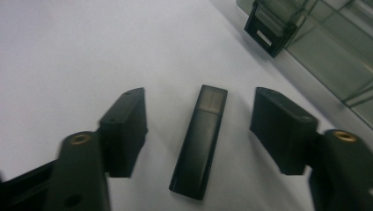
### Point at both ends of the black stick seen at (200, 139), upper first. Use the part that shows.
(214, 87) and (186, 196)

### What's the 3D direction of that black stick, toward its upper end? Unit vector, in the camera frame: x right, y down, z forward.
x=0.27, y=-0.92, z=0.28

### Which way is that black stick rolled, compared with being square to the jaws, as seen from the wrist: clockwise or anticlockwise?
clockwise

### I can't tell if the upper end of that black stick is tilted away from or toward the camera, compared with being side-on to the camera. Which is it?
away

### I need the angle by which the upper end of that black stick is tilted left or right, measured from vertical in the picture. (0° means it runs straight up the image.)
right by 15°

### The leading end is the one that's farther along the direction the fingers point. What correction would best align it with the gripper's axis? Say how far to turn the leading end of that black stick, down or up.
turn it down by 55°

